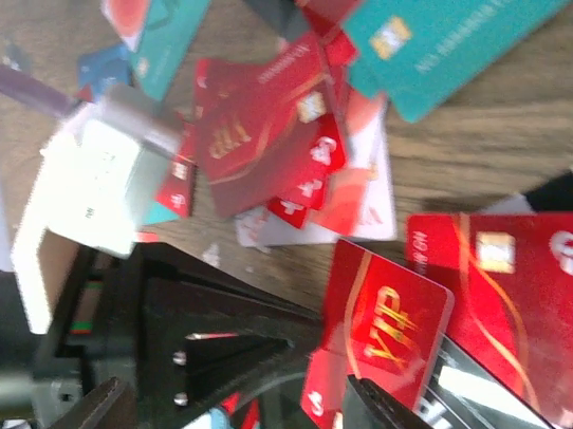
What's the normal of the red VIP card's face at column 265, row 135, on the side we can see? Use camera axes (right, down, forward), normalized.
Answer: (-0.69, 0.10, -0.72)
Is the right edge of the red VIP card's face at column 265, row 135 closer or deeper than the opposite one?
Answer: Closer.
